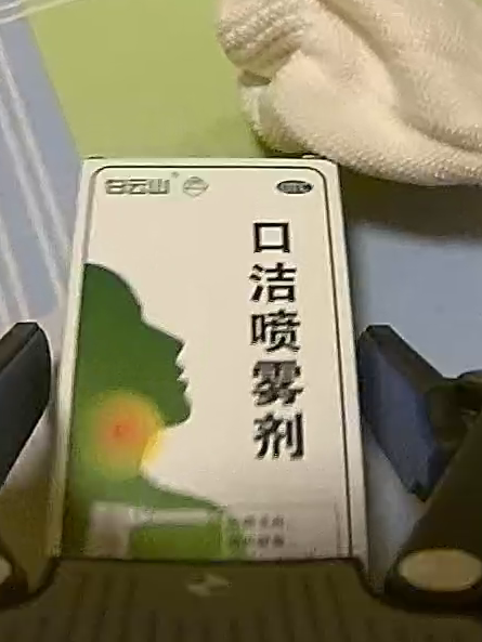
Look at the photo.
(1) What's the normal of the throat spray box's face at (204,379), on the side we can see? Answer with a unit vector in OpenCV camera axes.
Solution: x=0.05, y=-0.42, z=-0.91
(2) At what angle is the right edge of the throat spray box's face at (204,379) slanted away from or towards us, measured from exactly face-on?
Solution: 0 deg
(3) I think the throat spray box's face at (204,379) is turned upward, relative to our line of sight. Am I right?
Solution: yes
